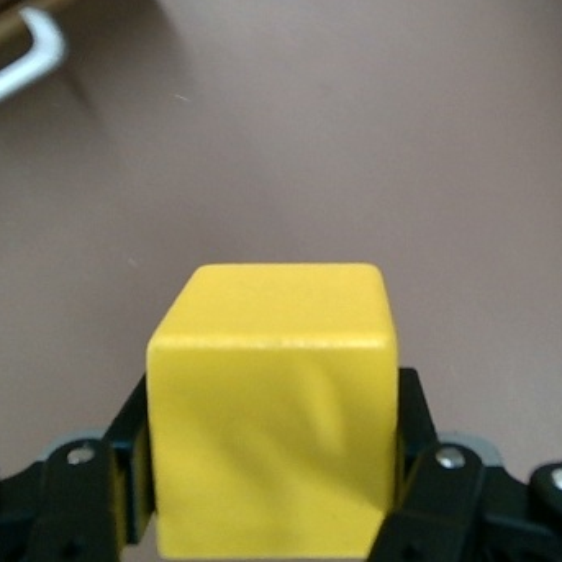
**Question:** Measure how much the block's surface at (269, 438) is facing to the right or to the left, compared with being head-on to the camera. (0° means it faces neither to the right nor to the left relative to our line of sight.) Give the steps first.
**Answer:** Normal (right, down, forward): [-0.06, 0.25, -0.97]
Result: To the left by 5 degrees.

